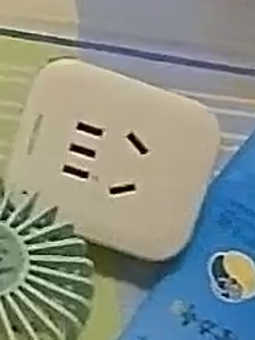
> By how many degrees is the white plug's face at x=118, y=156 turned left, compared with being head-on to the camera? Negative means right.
-7
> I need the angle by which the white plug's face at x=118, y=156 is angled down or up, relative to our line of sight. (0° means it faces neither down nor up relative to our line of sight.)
down by 6 deg
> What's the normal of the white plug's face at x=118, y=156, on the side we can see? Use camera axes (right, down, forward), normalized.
(0.13, 0.12, -0.98)
